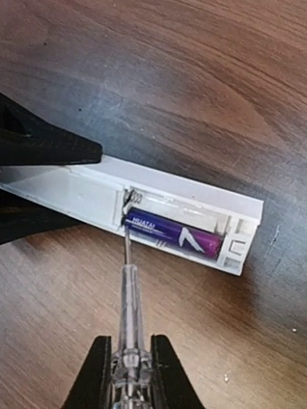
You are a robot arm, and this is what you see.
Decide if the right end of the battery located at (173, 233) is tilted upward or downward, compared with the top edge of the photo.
down

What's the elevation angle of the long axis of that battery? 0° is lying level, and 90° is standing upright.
4 deg

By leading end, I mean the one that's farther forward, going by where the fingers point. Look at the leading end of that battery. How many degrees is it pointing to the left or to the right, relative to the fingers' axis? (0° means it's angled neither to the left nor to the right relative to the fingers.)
64 deg left

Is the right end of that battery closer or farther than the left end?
closer

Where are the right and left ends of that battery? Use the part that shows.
(220, 249) and (126, 216)

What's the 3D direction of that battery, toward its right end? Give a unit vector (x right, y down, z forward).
[0.92, 0.31, -0.24]

